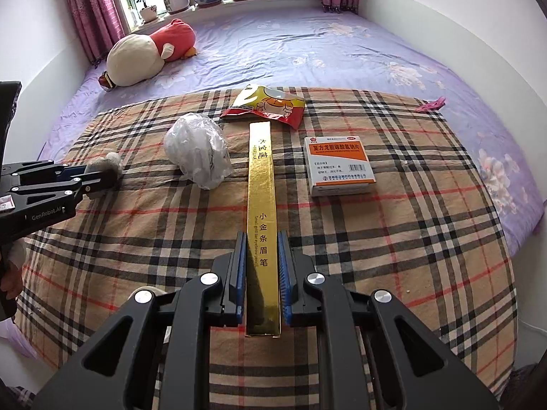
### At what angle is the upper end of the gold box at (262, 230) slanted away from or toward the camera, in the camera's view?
38° away

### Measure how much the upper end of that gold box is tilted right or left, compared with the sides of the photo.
2° left

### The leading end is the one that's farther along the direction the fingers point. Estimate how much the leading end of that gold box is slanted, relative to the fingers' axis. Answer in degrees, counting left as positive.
2

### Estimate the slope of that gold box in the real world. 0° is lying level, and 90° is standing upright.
3°

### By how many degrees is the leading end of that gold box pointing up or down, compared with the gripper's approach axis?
34° up

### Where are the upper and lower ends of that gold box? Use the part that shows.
(259, 121) and (265, 337)

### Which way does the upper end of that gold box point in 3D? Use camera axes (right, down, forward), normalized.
(-0.05, -0.82, 0.58)

